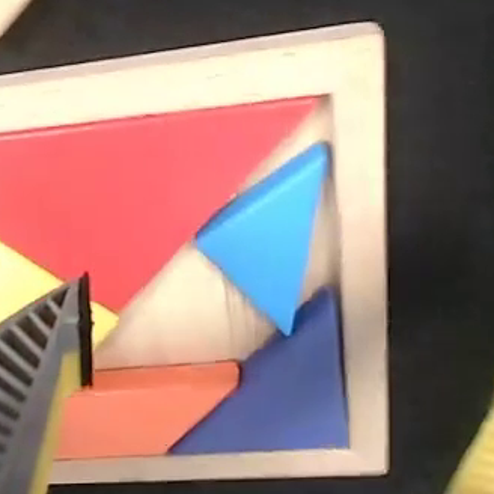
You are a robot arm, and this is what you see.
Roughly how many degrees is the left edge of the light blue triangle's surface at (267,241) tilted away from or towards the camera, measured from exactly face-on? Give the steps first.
Normal (right, down, forward): x=0.07, y=0.54, z=-0.84
Result: 7 deg towards the camera

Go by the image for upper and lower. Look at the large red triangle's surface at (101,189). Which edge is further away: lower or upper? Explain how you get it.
Normal (right, down, forward): x=0.05, y=0.54, z=-0.84
Result: The lower edge

